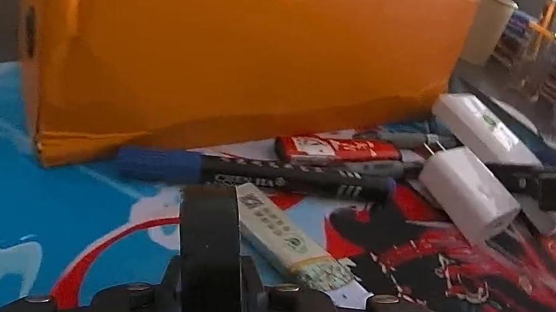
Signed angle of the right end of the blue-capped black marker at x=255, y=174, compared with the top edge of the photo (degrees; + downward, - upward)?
6
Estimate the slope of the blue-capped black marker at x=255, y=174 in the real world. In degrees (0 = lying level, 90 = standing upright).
0 deg
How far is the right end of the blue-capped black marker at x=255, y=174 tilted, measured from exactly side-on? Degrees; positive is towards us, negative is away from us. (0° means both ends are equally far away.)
-14
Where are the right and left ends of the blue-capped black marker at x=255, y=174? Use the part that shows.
x=393, y=188 and x=117, y=160
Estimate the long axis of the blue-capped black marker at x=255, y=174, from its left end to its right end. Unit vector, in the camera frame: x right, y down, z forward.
[0.96, 0.11, 0.27]
